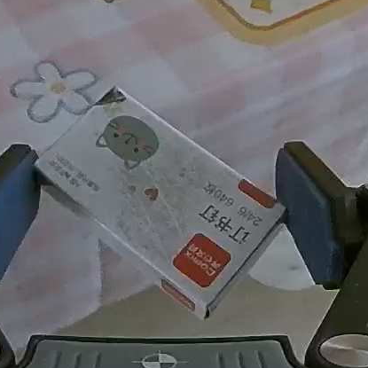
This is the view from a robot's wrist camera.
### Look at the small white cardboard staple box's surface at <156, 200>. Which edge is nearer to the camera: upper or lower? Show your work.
Normal (right, down, forward): x=-0.01, y=-0.42, z=-0.91
Result: Lower.

